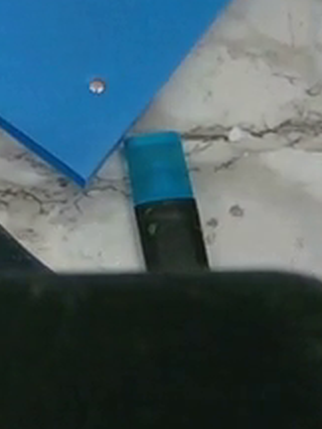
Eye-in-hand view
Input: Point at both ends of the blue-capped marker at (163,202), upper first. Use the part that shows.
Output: (148,134) and (179,273)
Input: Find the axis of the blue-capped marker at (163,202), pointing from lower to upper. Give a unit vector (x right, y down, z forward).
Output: (-0.18, -0.95, 0.24)
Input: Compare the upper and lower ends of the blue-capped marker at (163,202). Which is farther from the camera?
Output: The upper end
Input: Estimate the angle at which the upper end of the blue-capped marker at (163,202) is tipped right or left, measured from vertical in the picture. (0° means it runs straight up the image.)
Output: 13 deg left
